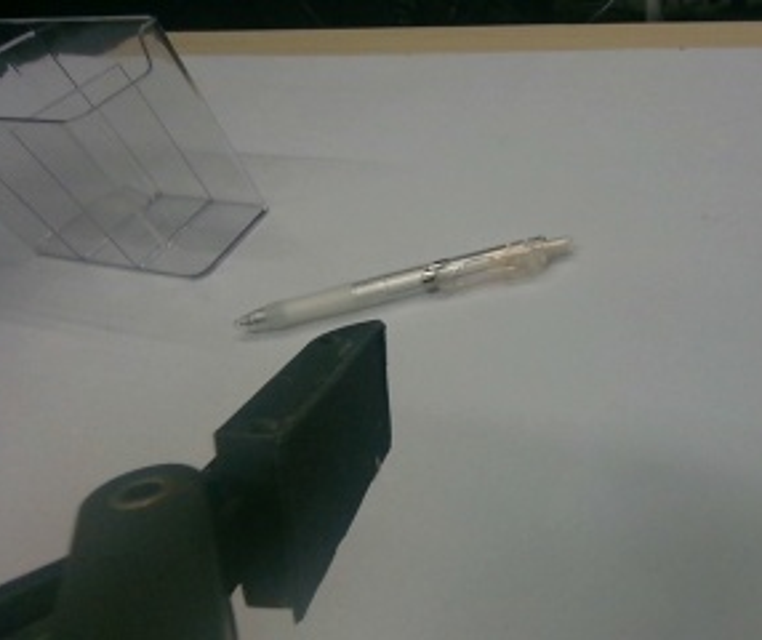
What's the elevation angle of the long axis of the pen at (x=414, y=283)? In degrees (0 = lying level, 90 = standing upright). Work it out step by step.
Ends: right (x=572, y=245); left (x=238, y=325)
Axis, left to right (right, down, forward): x=0.94, y=-0.23, z=-0.25
Up: x=-0.33, y=-0.65, z=-0.68
Result: 0 degrees
